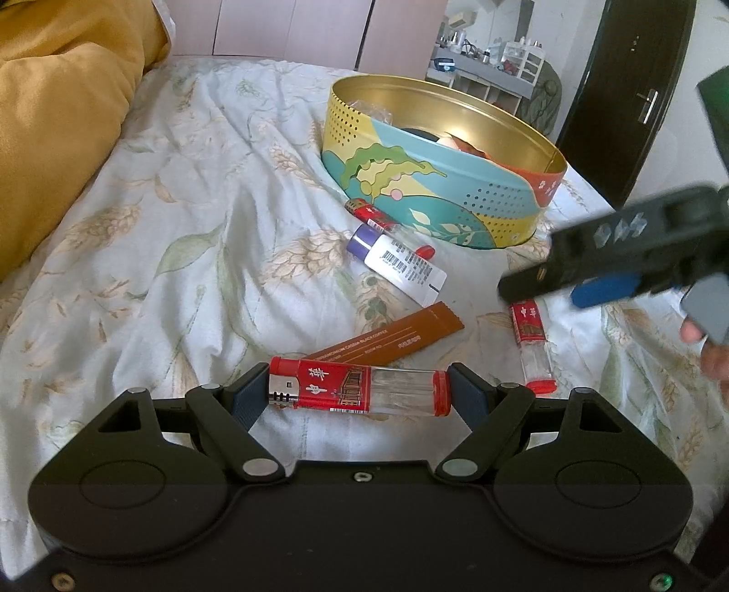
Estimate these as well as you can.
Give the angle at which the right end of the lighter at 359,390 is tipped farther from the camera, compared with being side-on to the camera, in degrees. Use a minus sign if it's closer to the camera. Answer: 1
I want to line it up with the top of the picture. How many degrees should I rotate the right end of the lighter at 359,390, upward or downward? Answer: Turn it up by 5°.
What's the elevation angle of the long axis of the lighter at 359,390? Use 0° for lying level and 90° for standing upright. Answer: 11°.
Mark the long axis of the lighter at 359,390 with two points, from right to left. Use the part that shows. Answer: 451,395 and 268,379
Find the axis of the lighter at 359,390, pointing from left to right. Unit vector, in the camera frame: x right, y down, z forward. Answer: x=1.00, y=0.09, z=0.01
